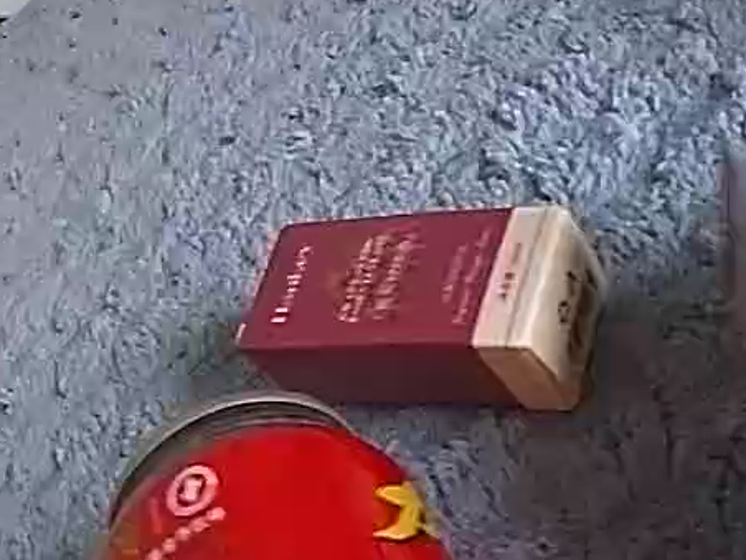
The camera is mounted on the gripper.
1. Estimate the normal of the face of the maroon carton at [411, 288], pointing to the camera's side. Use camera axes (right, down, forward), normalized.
x=-0.48, y=-0.52, z=-0.71
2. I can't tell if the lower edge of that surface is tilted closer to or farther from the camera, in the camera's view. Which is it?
closer
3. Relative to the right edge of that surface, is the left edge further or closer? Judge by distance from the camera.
further
